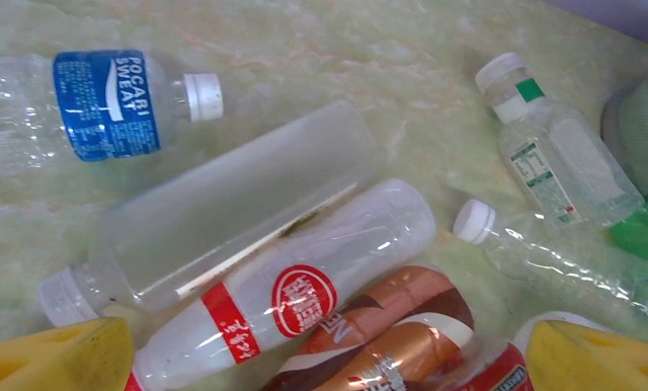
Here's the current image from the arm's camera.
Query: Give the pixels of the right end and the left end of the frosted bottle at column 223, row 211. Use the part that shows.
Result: column 366, row 123 and column 49, row 318
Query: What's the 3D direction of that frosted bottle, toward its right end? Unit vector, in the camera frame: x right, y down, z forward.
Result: x=0.74, y=-0.50, z=0.44
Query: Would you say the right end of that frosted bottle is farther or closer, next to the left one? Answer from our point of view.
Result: Farther
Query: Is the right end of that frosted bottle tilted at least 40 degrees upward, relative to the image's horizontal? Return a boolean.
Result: False
